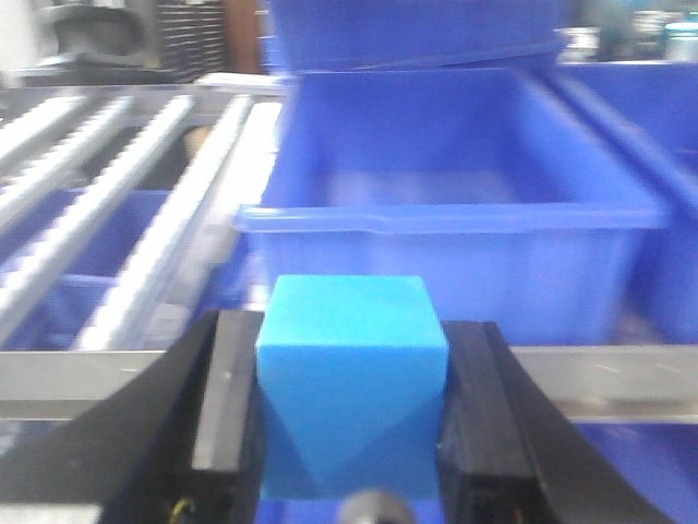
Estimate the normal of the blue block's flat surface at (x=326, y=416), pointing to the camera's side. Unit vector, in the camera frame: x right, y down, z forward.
(0.05, 0.44, -0.90)

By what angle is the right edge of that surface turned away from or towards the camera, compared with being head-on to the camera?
Away from the camera by 1 degree.

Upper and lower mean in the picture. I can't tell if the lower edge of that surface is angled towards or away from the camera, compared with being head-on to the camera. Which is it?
Away from the camera.

